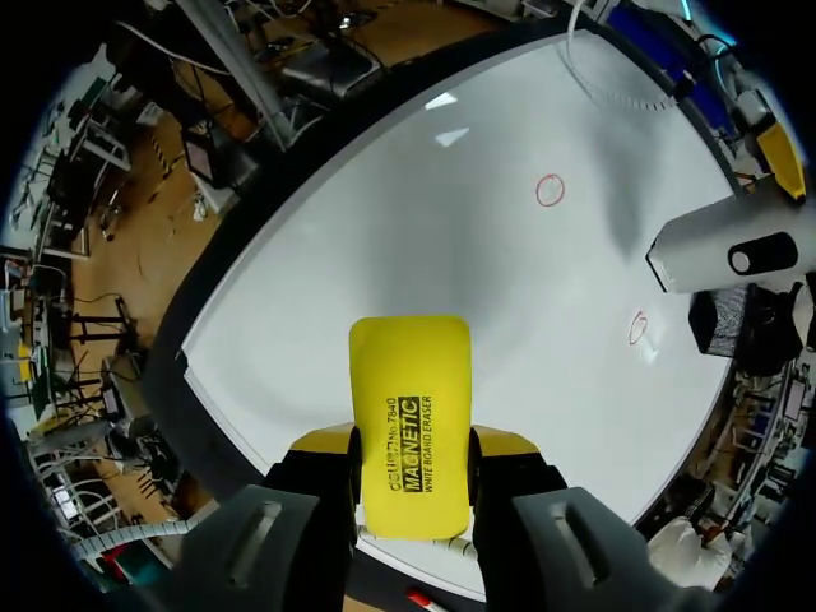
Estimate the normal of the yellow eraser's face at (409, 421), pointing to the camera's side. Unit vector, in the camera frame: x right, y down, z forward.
[-0.07, -0.24, -0.97]

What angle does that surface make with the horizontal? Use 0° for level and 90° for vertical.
12°

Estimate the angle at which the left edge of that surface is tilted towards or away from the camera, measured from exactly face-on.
4° away

